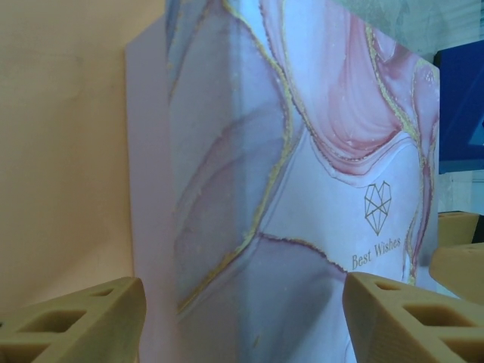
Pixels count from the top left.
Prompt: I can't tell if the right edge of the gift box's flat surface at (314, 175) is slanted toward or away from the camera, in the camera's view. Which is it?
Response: Away.

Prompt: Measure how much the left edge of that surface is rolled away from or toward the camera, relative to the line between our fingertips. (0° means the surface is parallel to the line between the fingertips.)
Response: Toward by 42°.

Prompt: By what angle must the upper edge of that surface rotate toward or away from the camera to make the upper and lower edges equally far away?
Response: Turn it away from the camera by 1°.

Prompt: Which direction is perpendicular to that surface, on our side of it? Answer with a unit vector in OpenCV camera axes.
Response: (0.67, 0.03, -0.75)

